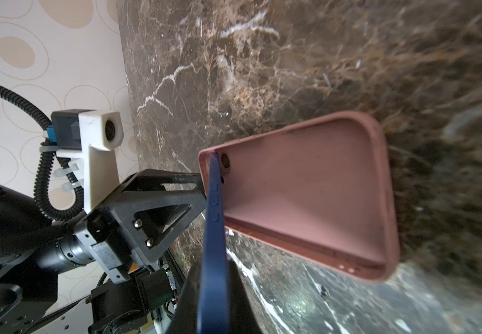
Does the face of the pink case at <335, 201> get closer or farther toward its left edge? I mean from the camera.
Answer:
farther
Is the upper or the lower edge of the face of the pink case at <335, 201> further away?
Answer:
the lower edge
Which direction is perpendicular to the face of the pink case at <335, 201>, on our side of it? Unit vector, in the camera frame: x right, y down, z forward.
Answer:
x=-0.75, y=0.15, z=-0.64
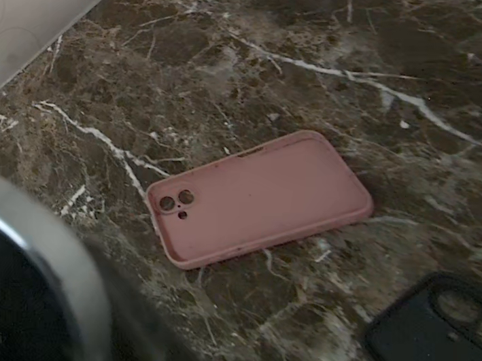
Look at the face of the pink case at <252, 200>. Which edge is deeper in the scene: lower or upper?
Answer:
the upper edge
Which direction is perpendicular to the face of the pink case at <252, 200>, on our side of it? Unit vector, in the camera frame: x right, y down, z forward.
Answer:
x=-0.25, y=-0.50, z=-0.83
